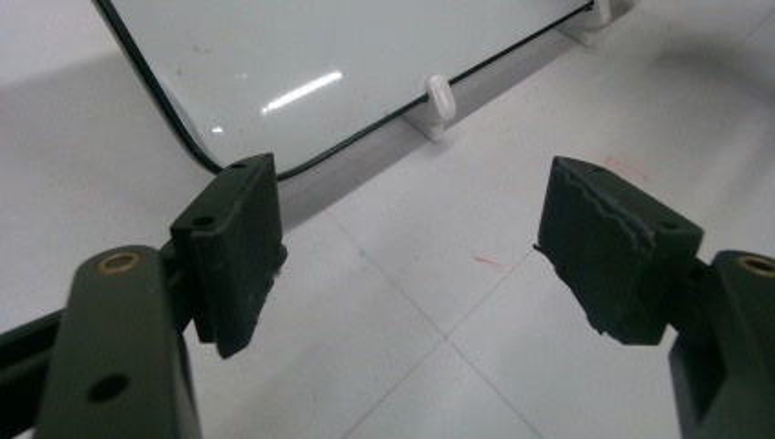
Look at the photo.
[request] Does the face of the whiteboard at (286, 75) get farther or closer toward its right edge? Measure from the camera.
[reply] Farther.
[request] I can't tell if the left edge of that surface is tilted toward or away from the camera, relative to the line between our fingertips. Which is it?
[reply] Toward.
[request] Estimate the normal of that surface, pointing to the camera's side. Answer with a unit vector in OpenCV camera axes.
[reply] [0.61, 0.18, -0.77]
